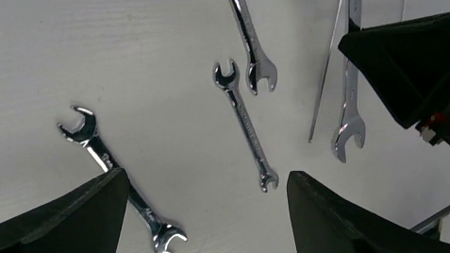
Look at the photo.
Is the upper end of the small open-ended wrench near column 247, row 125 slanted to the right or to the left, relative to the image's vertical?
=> To the left
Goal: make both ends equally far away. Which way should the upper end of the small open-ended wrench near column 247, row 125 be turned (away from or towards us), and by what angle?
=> Turn it away from us by 27°
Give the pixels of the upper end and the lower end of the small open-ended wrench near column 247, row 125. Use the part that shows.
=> column 220, row 62 and column 273, row 189
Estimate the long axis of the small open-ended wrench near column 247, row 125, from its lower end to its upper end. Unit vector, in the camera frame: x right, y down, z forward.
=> (-0.37, -0.83, -0.42)
